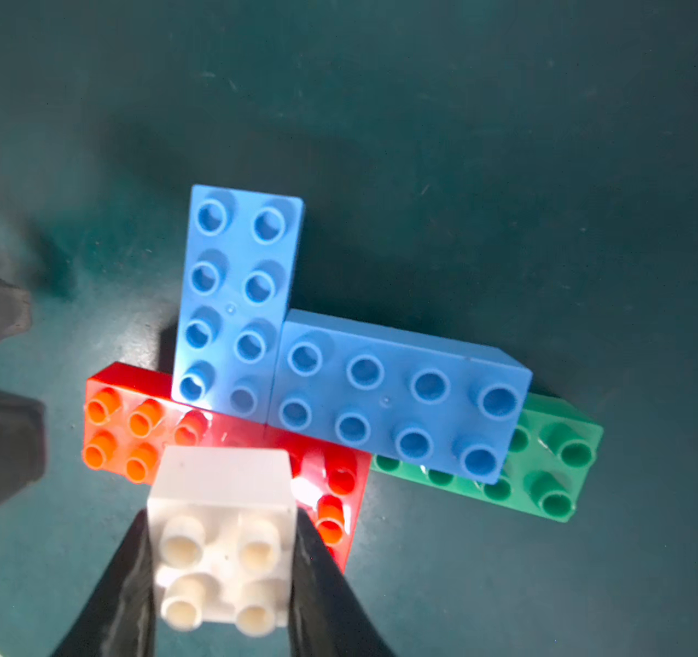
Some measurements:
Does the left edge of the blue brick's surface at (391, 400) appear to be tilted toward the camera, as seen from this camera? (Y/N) Y
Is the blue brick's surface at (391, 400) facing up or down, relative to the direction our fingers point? Up.
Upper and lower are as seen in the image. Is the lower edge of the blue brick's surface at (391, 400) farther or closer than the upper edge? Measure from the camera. Farther.
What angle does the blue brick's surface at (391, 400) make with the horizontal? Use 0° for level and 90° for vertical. 3 deg.
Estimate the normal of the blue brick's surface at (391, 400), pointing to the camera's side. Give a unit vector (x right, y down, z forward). x=0.12, y=0.14, z=-0.98
